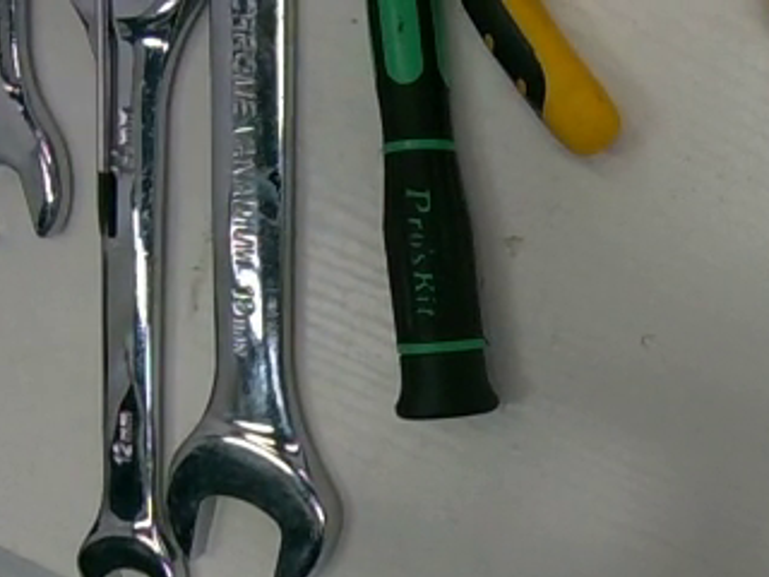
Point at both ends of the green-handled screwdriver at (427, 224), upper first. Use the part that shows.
(407, 1) and (444, 418)

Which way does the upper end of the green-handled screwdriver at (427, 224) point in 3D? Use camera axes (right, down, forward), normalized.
(-0.07, -1.00, 0.06)

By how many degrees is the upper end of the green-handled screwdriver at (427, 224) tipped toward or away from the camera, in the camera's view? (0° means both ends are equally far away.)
7 degrees away

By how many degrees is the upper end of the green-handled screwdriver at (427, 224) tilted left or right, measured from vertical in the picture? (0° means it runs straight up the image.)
5 degrees left

